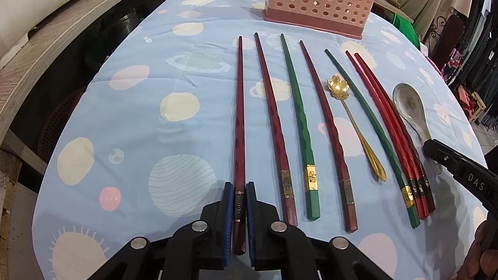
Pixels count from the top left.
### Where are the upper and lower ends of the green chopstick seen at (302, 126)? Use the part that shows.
(281, 34) and (314, 220)

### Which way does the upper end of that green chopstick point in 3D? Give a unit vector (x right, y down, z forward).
x=0.02, y=-0.83, z=0.56

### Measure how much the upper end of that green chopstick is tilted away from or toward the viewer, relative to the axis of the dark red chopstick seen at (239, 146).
1 degree away.

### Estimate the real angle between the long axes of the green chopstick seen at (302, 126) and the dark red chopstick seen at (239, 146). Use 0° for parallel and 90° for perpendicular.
2 degrees.

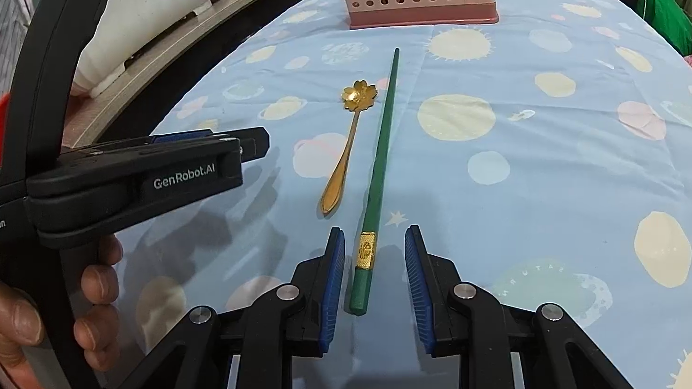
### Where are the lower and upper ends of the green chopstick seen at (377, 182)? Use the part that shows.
(356, 315) and (397, 48)

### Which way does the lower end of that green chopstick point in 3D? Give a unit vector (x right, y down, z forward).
x=-0.18, y=0.79, z=-0.58

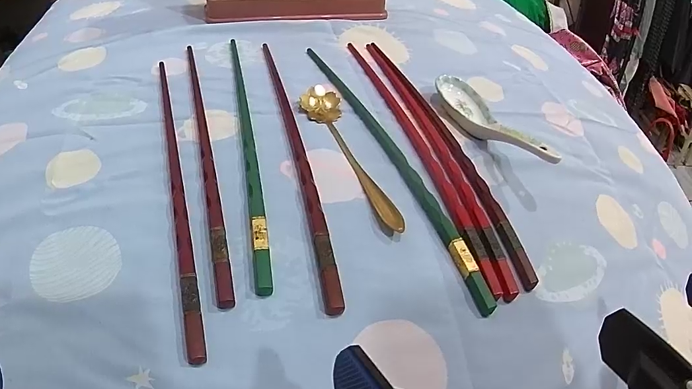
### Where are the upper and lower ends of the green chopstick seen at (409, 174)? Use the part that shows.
(307, 49) and (491, 313)

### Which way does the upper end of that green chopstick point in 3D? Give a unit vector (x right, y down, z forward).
x=-0.40, y=-0.69, z=0.60

